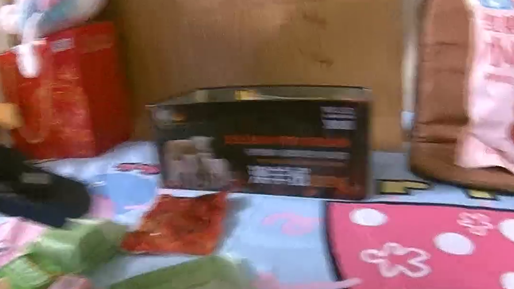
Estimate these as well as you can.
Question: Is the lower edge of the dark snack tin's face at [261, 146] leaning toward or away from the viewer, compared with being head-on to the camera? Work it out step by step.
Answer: Normal (right, down, forward): [-0.30, 0.26, -0.92]
Result: Away

